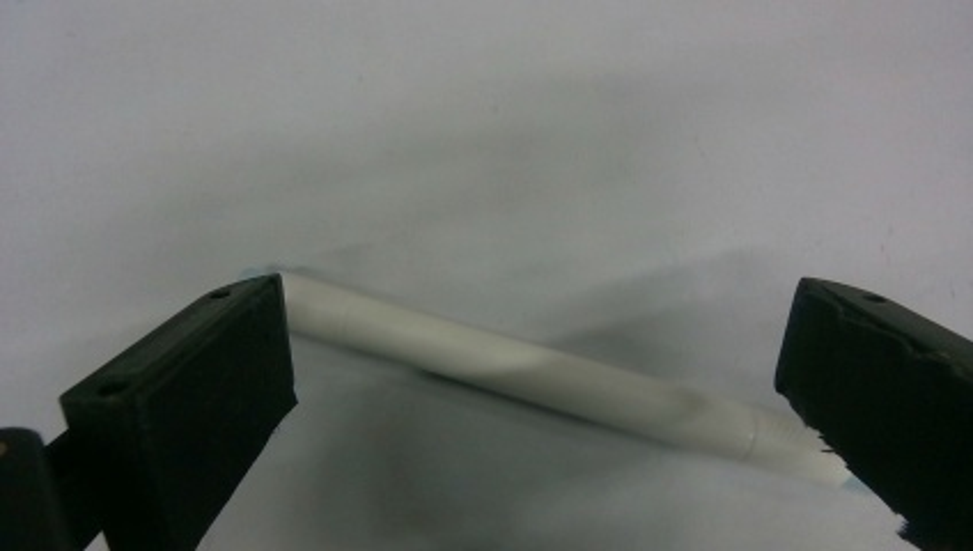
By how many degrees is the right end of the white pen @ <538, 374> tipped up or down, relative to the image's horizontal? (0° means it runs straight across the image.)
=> 16° down
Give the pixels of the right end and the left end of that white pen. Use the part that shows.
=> <851, 466> and <274, 296>
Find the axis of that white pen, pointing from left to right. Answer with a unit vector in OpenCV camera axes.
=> (0.96, 0.27, -0.09)
